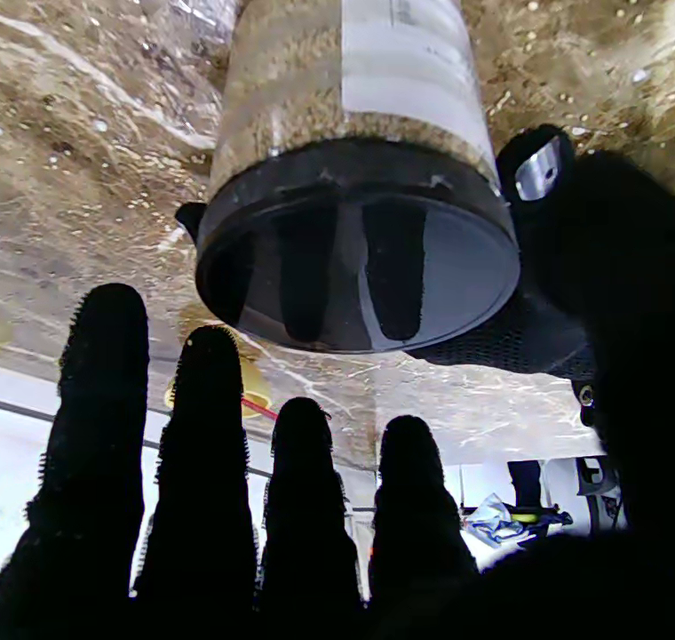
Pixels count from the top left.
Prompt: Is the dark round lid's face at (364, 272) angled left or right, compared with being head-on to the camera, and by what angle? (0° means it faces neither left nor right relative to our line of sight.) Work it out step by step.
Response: Normal (right, down, forward): x=0.02, y=0.80, z=-0.60
Result: right by 5°

